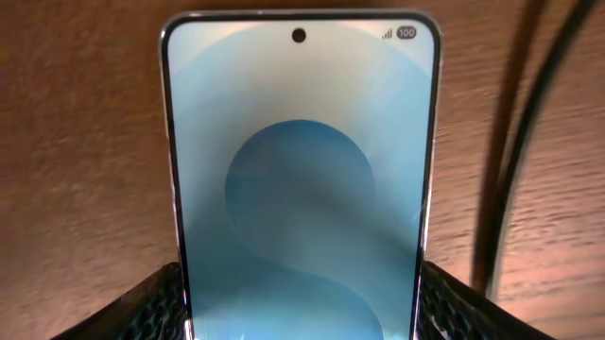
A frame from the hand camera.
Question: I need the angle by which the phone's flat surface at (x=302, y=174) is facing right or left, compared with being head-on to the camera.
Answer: Right by 1 degree.

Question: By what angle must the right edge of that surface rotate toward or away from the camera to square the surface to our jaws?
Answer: Turn it toward the camera by 1 degree.

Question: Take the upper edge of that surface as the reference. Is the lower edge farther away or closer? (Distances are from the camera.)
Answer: Farther away.

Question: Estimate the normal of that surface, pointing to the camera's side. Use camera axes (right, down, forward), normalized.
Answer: (0.02, 0.23, -0.97)

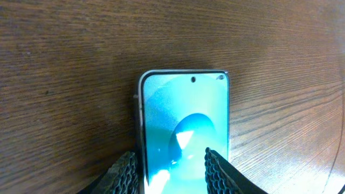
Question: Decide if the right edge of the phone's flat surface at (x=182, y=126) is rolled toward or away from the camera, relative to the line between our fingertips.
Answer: Away from the camera.

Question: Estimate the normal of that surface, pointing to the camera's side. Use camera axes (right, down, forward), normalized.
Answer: (0.54, 0.02, -0.84)

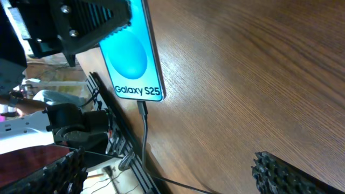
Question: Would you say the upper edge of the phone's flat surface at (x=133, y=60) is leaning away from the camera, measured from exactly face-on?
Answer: No.

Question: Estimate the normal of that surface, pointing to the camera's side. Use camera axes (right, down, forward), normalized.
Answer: (-0.44, 0.44, -0.78)

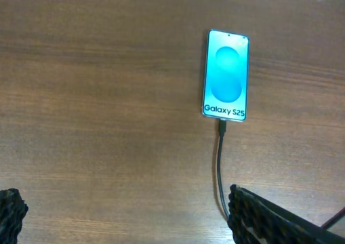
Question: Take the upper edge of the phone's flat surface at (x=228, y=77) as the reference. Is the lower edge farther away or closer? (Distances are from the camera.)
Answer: Closer.

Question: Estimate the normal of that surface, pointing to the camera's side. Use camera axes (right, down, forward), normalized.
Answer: (0.28, -0.18, -0.94)

